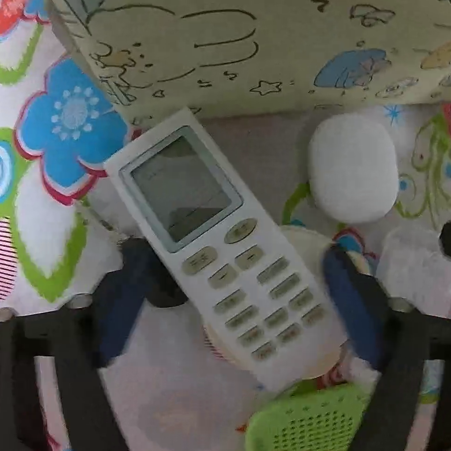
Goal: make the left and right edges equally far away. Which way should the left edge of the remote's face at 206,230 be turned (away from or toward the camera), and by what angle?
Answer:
Turn it 5° toward the camera
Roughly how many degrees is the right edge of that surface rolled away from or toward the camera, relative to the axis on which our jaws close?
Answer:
0°
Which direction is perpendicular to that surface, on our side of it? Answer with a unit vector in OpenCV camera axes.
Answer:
(-0.02, -0.05, -1.00)
